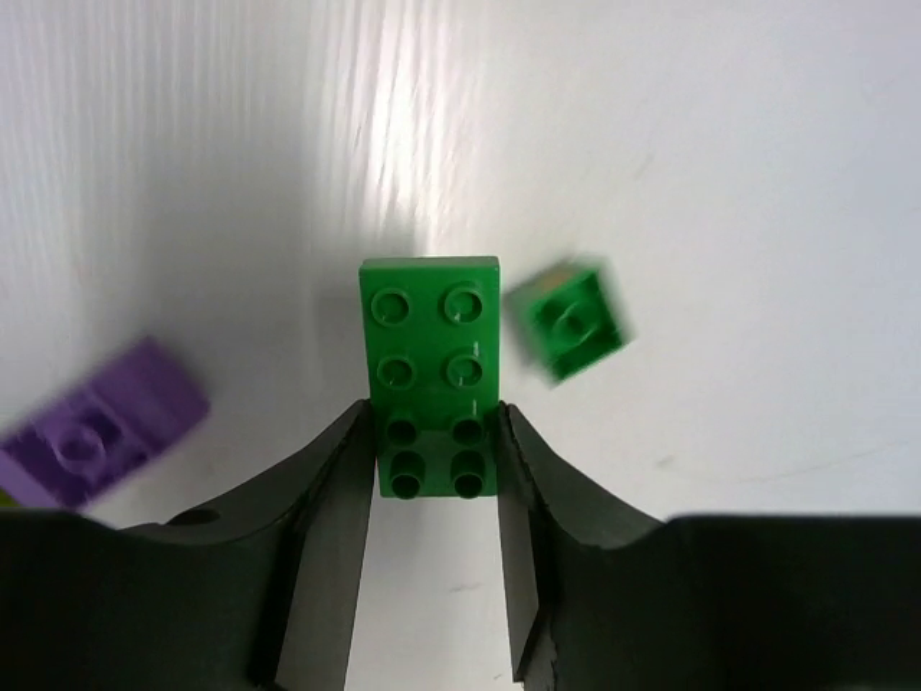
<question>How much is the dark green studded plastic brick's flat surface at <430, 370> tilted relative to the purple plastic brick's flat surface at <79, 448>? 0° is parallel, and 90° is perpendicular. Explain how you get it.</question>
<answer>Normal (right, down, forward): (0.06, 0.36, -0.93)
Other normal: (0.21, 0.19, -0.96)
Result: 13°</answer>
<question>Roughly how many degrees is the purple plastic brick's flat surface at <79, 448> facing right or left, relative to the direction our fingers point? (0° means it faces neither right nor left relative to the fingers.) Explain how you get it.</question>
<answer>Normal (right, down, forward): (0.21, 0.19, -0.96)
Fingers: (0.01, -0.77, 0.64)
Result: 16° right</answer>
